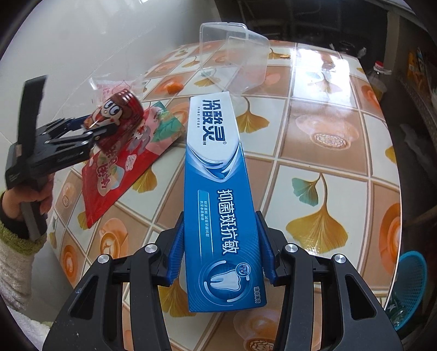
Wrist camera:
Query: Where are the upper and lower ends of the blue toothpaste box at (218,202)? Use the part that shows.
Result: (210,93) and (228,310)
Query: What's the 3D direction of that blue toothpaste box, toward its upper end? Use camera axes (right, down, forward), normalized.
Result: (-0.07, -0.85, 0.53)
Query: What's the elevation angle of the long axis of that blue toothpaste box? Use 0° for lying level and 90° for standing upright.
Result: 1°
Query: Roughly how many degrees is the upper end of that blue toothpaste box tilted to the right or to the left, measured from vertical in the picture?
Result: 5° left
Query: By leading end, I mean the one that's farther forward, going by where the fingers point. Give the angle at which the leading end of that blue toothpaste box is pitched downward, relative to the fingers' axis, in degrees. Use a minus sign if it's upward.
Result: -43
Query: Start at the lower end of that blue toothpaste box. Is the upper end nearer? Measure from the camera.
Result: no
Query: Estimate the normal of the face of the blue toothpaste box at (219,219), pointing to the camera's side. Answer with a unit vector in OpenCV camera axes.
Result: (-0.09, -0.52, -0.85)
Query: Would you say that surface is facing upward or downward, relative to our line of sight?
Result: up
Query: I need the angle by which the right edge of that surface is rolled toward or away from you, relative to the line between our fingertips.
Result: 4° toward
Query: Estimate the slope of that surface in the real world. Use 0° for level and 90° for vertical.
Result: 12°
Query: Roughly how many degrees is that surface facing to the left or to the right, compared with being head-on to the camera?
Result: 6° left
